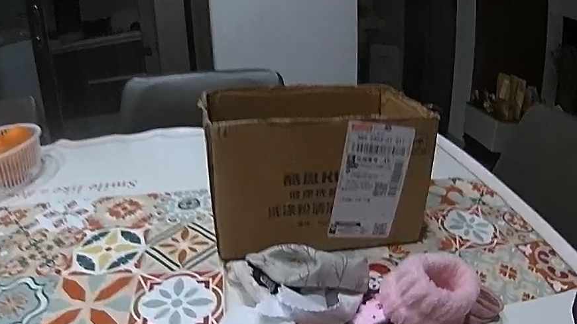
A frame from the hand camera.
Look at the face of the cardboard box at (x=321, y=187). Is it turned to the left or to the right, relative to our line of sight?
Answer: right
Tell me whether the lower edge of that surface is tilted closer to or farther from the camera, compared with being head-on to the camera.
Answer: farther
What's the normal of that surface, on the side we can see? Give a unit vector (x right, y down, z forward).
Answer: (0.20, 0.39, -0.90)
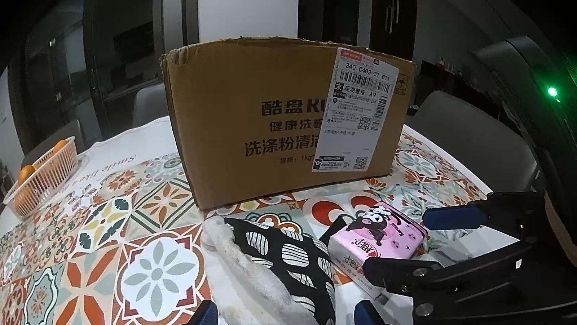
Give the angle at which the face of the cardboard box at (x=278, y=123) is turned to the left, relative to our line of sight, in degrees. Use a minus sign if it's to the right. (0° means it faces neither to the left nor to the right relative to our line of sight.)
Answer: -20
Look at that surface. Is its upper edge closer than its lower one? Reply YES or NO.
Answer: YES
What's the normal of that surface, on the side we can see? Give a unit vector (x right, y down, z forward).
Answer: (0.35, 0.46, -0.81)
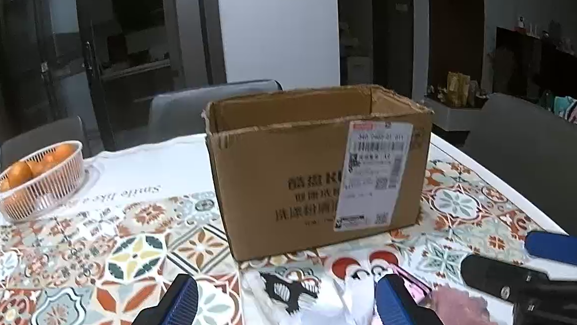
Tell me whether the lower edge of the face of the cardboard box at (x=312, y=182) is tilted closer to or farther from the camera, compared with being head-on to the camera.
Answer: farther
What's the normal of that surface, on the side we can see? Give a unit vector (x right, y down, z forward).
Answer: (0.22, 0.41, -0.88)
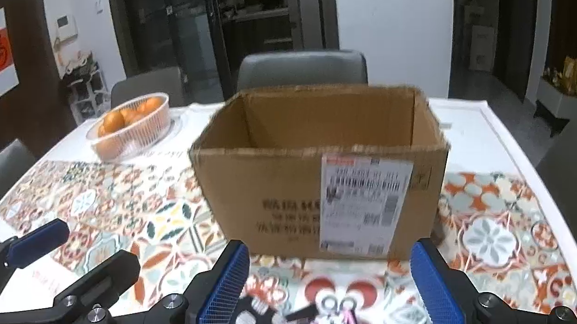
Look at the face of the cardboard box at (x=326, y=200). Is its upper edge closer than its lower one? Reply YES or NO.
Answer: YES
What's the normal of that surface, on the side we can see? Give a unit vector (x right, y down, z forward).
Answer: (-0.21, 0.58, -0.78)
